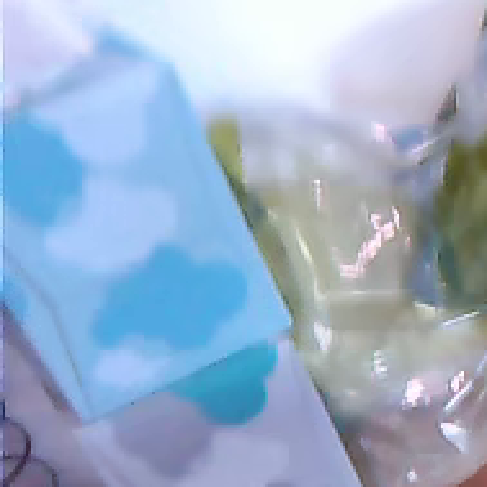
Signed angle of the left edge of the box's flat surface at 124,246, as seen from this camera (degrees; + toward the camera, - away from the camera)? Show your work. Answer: Normal (right, down, forward): x=0.33, y=0.30, z=-0.90
Result: 16
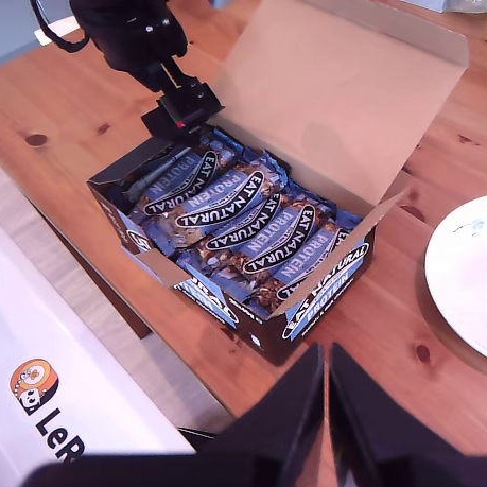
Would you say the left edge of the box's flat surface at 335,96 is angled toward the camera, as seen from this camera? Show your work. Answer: Normal (right, down, forward): x=-0.54, y=-0.16, z=-0.83
Result: no
